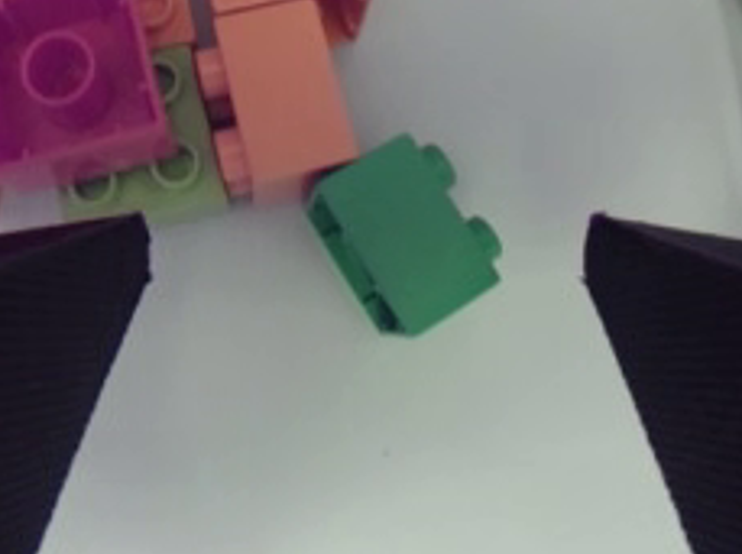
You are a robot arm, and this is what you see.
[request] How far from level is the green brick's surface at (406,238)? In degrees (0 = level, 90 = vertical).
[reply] 1°
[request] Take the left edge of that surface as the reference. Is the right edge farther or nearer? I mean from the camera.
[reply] farther
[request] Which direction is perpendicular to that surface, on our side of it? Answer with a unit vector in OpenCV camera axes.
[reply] x=0.13, y=-0.05, z=-0.99
